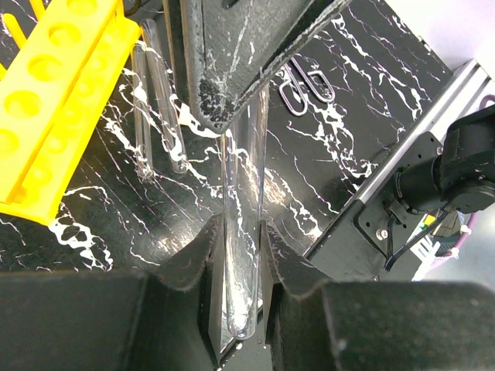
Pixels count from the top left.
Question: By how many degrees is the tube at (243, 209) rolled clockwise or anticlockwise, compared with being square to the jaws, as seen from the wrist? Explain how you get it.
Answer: Ends: upper (245, 85); lower (241, 339)
Axis, lower to upper (right, down, forward): (0.02, -0.91, -0.42)
Fingers: (0.01, -0.76, 0.66)
Result: 0 degrees

